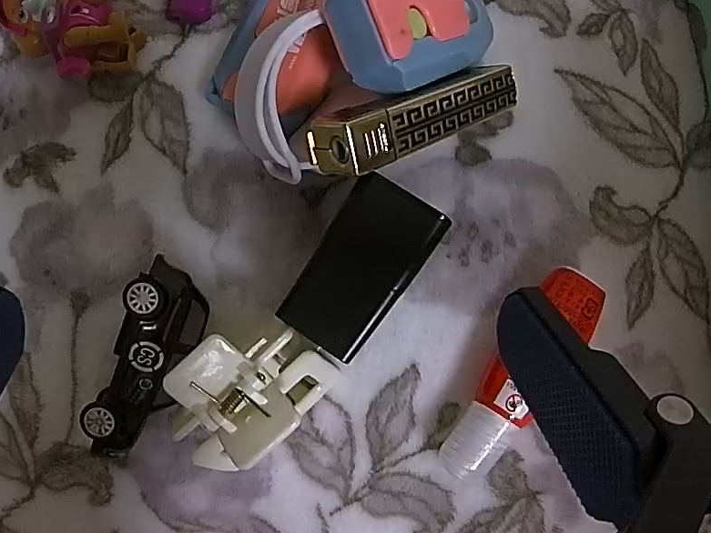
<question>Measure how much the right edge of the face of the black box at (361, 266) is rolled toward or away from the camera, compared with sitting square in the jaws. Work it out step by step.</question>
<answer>Normal (right, down, forward): x=-0.07, y=-0.03, z=-1.00
Line between the fingertips: x=0.98, y=-0.02, z=0.19
Result: 15° toward the camera</answer>
